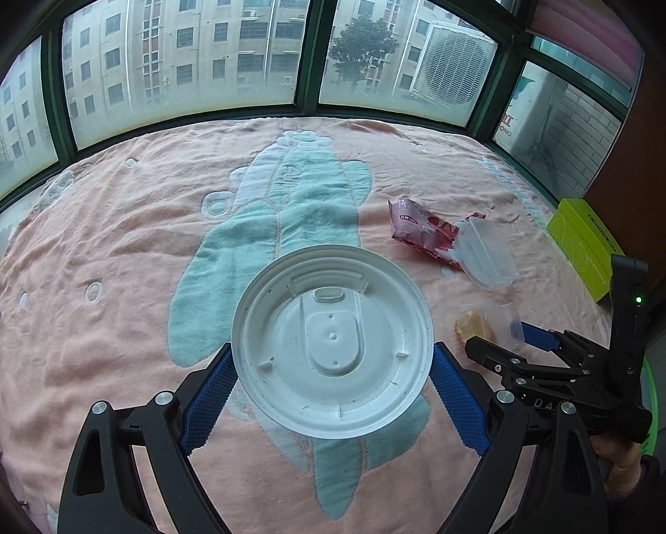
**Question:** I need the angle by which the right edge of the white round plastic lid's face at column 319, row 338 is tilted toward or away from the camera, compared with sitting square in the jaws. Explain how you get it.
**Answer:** Normal (right, down, forward): x=0.03, y=-0.55, z=-0.83
Line between the fingertips: x=1.00, y=0.01, z=0.01
Result: away from the camera by 1°

